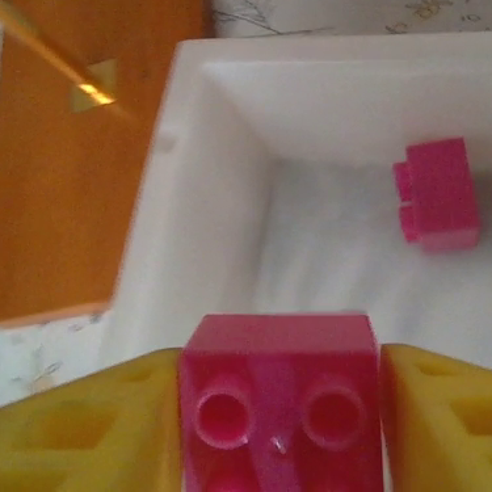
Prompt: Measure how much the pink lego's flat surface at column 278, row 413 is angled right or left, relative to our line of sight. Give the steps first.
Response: Normal (right, down, forward): [-0.18, 0.10, -0.98]
Result: left by 7 degrees

